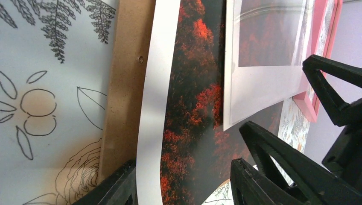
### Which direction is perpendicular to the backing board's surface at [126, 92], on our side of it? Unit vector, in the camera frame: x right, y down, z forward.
[0.66, 0.18, -0.73]

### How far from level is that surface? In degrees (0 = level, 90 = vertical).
4 degrees

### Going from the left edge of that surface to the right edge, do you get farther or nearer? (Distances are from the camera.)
farther

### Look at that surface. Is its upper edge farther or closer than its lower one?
closer

